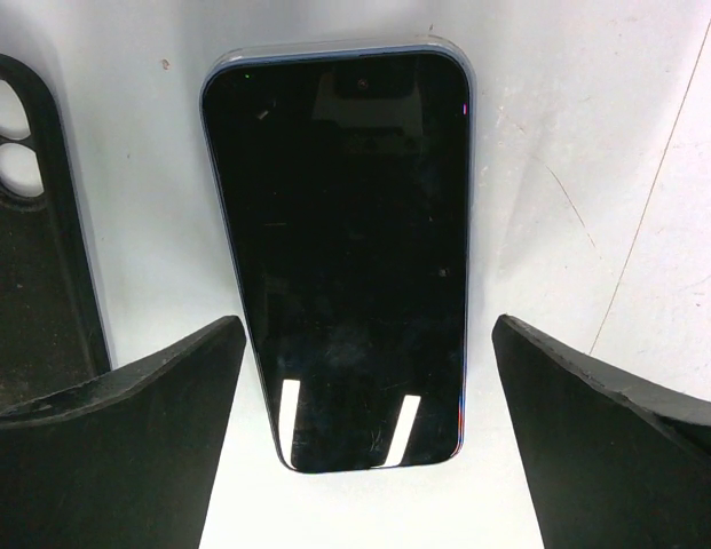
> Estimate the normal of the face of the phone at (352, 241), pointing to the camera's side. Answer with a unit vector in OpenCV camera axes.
x=0.03, y=0.42, z=-0.91
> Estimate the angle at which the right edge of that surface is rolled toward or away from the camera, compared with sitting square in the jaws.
Away by 3°
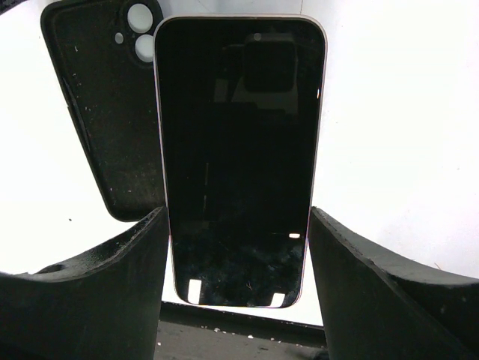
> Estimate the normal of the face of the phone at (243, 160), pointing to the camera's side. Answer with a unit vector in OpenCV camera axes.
x=-0.06, y=0.32, z=-0.94
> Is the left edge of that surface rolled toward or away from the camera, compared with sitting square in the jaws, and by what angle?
Away by 3°
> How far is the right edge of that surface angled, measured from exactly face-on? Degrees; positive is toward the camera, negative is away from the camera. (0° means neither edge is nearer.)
3
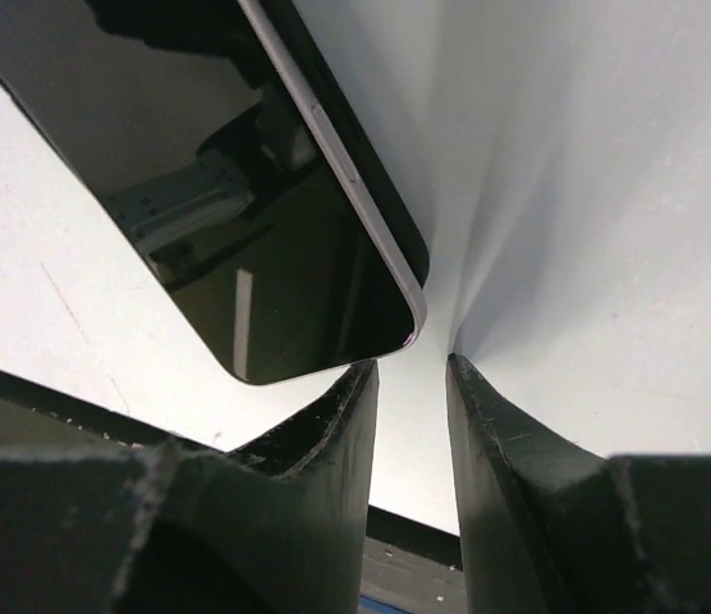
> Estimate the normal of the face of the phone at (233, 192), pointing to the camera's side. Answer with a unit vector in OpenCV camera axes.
x=-0.38, y=0.55, z=-0.74
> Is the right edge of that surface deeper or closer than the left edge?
Closer
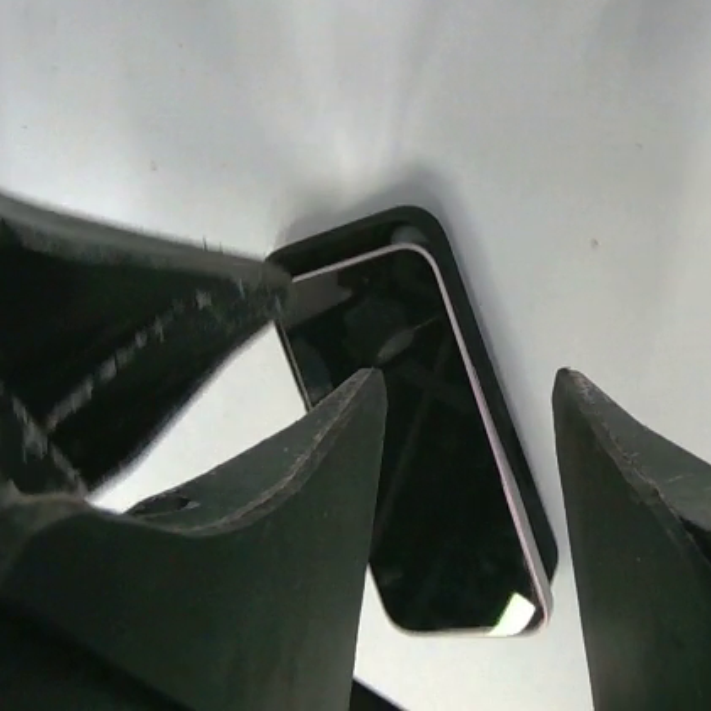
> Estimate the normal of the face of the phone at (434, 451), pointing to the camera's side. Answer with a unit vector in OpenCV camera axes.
x=-0.51, y=0.28, z=-0.81
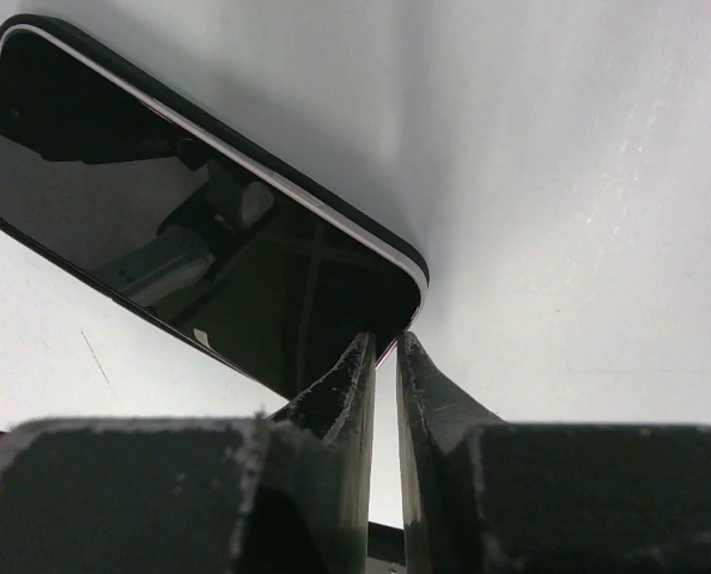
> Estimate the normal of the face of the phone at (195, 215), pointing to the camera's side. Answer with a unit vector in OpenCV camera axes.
x=-0.22, y=0.43, z=-0.87
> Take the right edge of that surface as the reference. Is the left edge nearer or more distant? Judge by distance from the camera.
More distant
